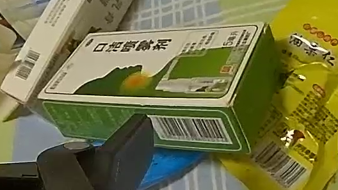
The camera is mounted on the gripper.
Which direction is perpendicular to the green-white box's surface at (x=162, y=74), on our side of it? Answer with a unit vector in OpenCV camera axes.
(-0.38, -0.71, -0.59)
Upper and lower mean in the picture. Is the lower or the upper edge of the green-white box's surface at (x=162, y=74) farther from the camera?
The upper edge.
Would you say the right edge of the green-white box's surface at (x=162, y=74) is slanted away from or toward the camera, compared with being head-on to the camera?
Toward the camera.
